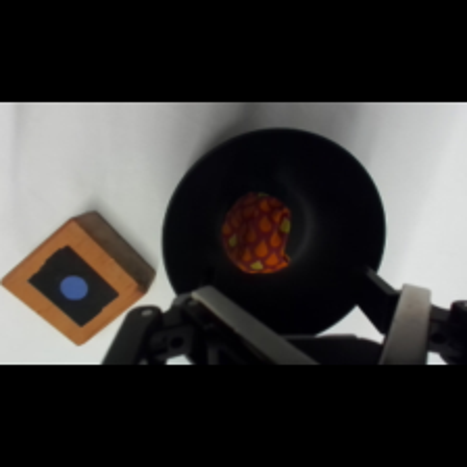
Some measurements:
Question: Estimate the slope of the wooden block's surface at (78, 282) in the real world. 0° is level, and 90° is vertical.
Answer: 1 degree.

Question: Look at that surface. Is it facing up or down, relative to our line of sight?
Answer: Down.

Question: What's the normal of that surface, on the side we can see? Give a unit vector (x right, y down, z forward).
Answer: x=0.07, y=0.23, z=-0.97

